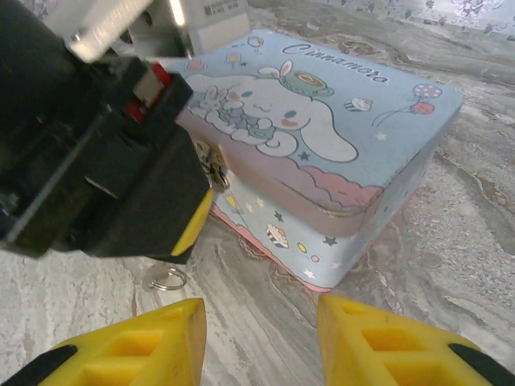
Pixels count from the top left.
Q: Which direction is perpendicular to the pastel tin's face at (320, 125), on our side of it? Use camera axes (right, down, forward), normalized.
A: x=-0.06, y=-0.68, z=-0.74
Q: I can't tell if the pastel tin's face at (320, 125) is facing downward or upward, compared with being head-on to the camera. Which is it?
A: Upward.
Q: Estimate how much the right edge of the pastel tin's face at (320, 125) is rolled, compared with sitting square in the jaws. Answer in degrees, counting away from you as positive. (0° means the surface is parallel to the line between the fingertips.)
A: -2
